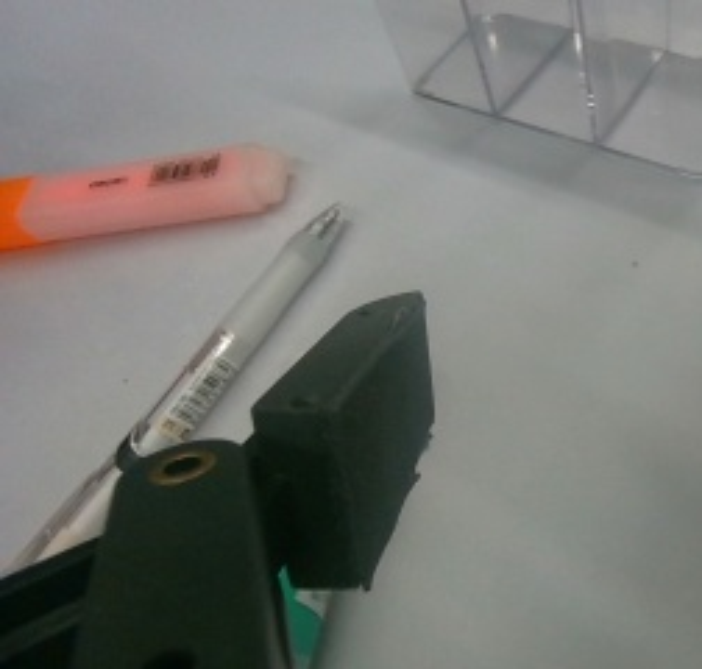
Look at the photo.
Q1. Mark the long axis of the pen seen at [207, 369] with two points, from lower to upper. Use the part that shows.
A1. [27, 576] and [344, 209]

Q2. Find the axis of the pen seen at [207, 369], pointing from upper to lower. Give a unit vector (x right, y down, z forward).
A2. (-0.57, 0.79, -0.22)

